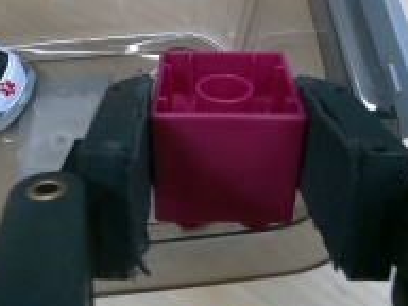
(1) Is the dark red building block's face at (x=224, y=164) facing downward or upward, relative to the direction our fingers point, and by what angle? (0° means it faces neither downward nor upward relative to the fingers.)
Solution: downward by 5 deg
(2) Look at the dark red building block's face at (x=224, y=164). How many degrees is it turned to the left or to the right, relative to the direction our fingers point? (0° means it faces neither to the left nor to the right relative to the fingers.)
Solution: to the left by 4 deg
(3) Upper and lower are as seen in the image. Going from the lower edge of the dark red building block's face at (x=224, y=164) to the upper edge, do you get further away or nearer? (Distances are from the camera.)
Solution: nearer
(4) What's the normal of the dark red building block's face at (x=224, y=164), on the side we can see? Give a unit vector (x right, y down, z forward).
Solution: x=-0.02, y=0.52, z=-0.85
